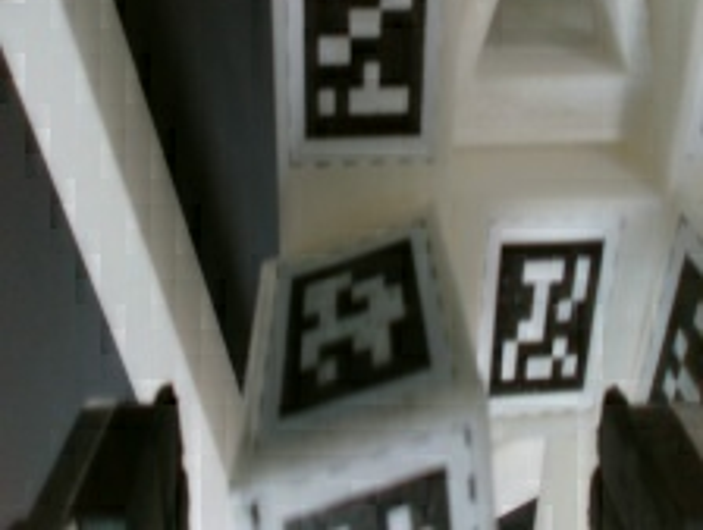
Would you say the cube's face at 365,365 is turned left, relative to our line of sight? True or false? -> true
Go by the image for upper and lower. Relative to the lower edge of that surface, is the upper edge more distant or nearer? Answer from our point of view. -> more distant
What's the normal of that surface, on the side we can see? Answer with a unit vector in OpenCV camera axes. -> [-0.19, -0.86, -0.48]
